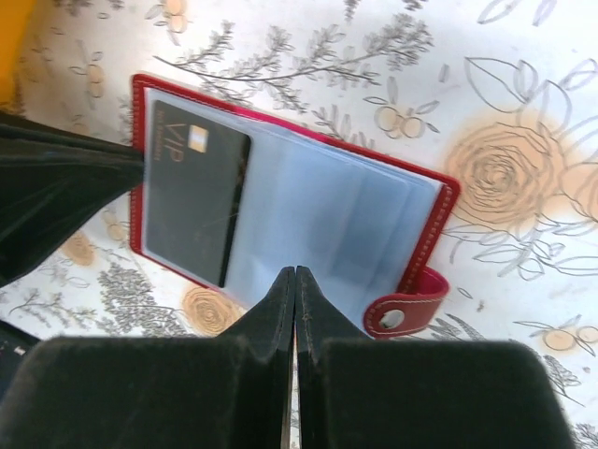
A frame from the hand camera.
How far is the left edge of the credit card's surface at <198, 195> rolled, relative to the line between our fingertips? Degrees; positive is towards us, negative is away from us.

-23

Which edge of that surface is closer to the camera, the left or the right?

the right edge

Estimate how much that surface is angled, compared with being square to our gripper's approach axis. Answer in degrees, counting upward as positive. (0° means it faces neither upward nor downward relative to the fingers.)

26

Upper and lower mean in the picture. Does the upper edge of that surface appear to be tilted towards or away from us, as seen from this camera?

towards us

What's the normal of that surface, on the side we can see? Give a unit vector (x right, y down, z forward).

(-0.39, 0.36, -0.84)

